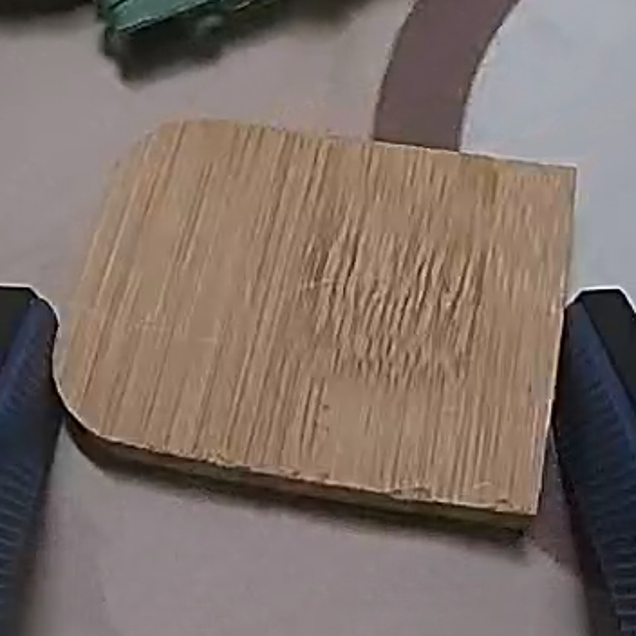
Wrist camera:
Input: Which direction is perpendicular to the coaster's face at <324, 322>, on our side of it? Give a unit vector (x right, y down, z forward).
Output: x=-0.08, y=-0.35, z=-0.93
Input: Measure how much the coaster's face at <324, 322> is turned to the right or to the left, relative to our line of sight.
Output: Left by 5°
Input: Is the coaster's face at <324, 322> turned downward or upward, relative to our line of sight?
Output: Up
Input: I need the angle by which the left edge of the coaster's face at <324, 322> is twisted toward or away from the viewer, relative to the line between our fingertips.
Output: Away by 5°
